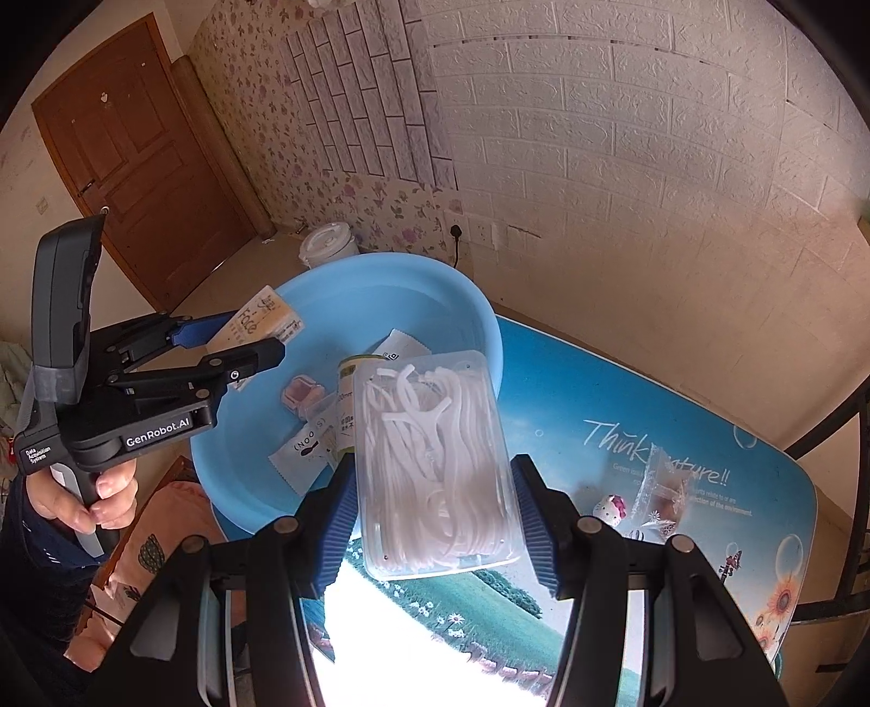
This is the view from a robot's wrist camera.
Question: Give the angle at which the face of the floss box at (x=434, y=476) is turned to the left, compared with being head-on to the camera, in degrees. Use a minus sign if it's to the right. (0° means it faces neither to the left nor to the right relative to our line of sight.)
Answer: 3

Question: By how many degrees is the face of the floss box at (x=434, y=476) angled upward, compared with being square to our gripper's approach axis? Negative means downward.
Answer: 42

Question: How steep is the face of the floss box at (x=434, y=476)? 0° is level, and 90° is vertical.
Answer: 12 deg

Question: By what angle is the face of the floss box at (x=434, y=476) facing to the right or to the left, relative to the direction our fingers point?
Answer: 3 deg left

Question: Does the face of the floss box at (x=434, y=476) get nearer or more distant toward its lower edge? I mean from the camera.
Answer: nearer

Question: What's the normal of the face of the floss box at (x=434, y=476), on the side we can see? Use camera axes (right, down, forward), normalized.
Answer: (-0.04, -0.51, -0.86)

